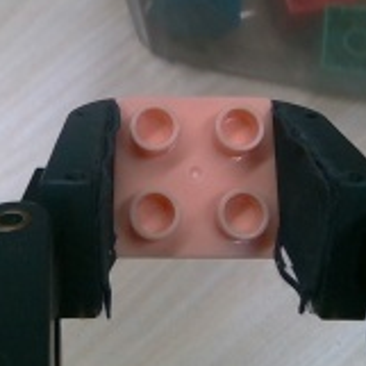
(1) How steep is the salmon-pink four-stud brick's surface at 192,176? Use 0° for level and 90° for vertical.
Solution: 2°.
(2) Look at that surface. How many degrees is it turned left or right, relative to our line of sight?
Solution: Right by 3°.
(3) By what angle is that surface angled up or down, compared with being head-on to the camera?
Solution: Up by 13°.
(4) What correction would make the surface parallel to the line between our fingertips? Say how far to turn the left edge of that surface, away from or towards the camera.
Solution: Turn it towards the camera by 2°.
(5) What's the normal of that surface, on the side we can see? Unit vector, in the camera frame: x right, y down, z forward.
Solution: [0.03, -0.21, -0.98]
